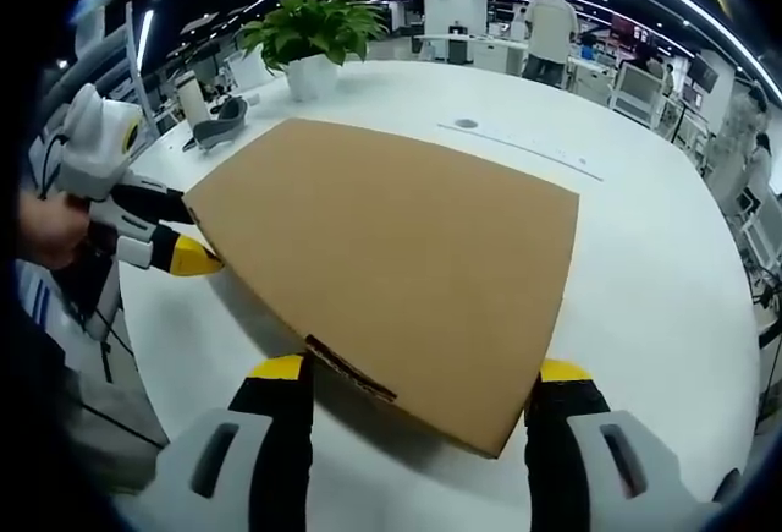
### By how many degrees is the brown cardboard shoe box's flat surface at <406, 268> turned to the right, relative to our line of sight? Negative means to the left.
-5

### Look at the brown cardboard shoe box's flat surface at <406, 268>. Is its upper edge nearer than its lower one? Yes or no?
No.

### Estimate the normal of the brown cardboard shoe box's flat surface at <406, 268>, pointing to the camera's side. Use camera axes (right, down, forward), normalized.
x=-0.11, y=-0.56, z=-0.82

